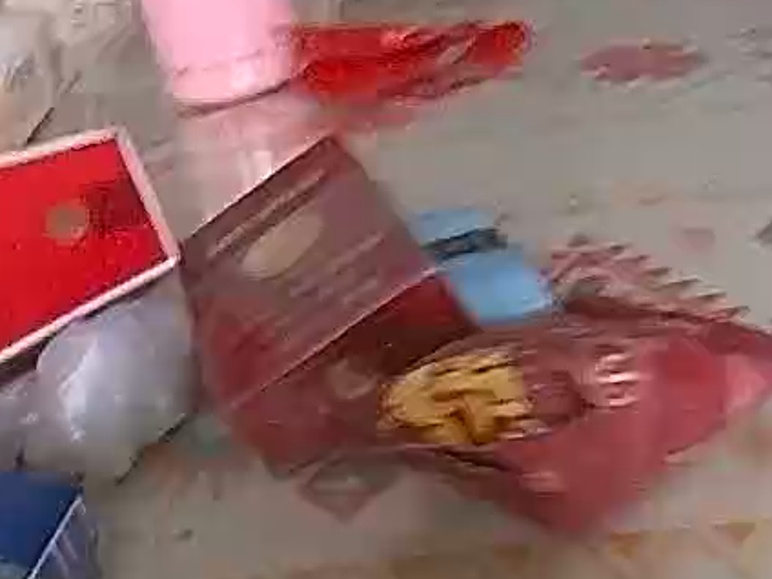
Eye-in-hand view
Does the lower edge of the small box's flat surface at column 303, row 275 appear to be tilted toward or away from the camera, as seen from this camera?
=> Toward the camera.
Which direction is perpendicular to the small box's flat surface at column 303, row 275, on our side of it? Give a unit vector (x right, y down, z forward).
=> x=-0.49, y=-0.69, z=-0.53
